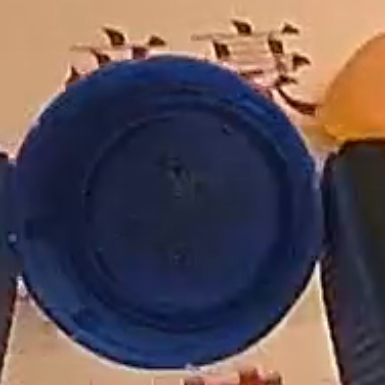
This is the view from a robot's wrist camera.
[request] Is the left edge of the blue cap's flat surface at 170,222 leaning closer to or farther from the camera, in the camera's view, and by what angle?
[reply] 3 degrees closer.
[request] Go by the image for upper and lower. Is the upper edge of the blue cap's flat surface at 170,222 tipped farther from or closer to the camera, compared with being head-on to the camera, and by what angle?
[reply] 4 degrees closer.
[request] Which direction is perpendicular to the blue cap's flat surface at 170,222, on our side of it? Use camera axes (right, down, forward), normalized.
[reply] (0.06, 0.05, -1.00)
